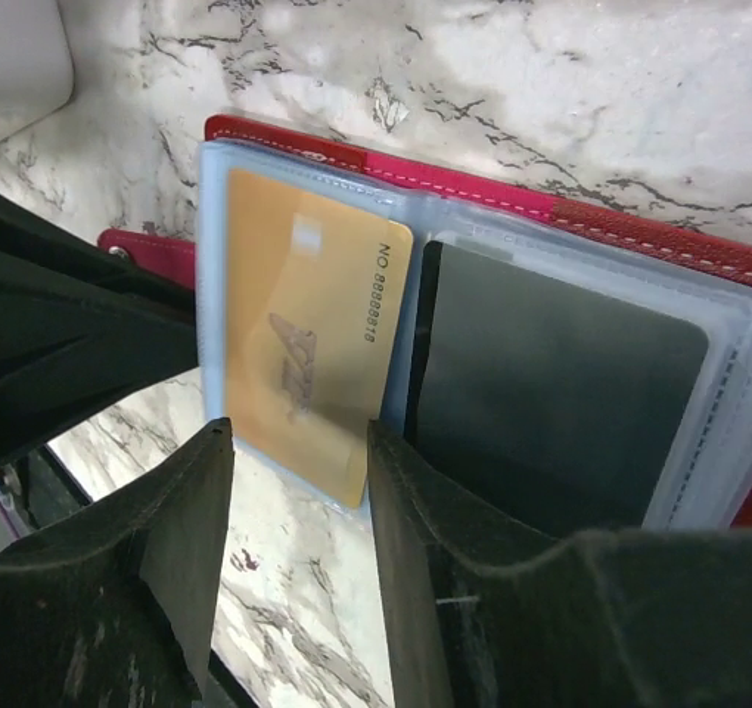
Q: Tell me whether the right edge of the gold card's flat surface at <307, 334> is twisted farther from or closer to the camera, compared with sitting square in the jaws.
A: Closer.
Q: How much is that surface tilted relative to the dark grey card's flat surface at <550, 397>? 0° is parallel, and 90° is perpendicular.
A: 7°.
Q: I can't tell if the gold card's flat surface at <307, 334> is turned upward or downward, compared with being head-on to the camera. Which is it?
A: Down.
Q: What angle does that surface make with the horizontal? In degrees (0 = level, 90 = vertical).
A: 4°.
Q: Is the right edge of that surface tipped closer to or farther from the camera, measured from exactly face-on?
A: Closer.
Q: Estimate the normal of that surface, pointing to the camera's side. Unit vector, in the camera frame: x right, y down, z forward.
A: (-0.58, 0.34, -0.74)
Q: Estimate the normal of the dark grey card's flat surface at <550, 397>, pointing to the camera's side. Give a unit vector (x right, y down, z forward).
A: (-0.65, 0.24, -0.72)
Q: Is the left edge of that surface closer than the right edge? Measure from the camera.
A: No.
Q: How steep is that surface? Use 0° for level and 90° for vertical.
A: 4°.
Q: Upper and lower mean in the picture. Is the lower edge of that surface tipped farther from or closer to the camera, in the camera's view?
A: Farther.
